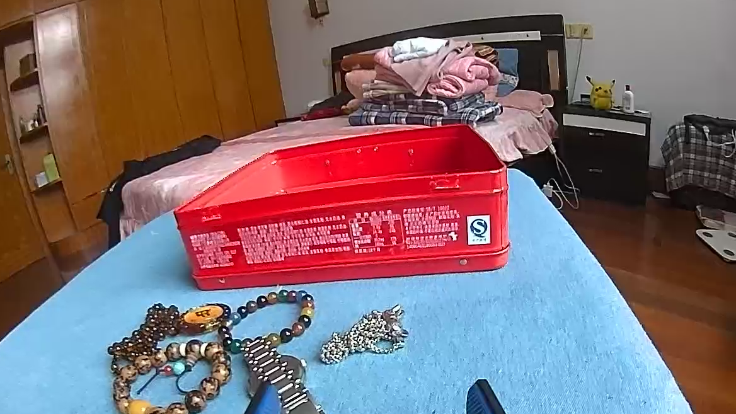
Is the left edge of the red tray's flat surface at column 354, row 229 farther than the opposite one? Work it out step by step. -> Normal (right, down, forward): x=-0.13, y=0.31, z=-0.94
Result: yes
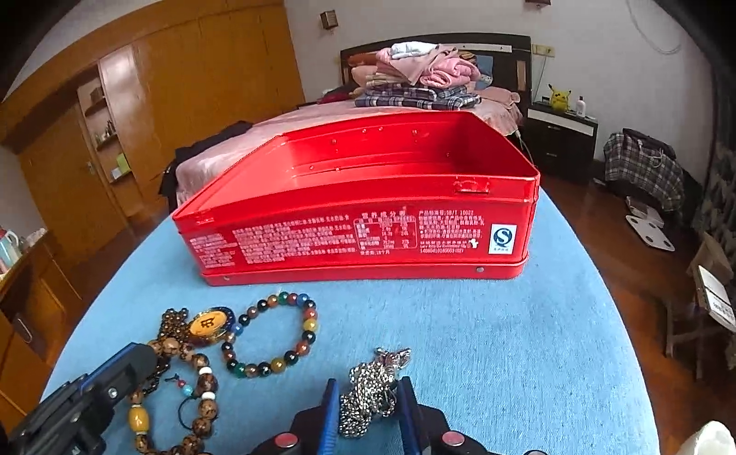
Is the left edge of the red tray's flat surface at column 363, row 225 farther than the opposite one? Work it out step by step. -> Normal (right, down, forward): x=-0.14, y=0.52, z=-0.84
Result: yes
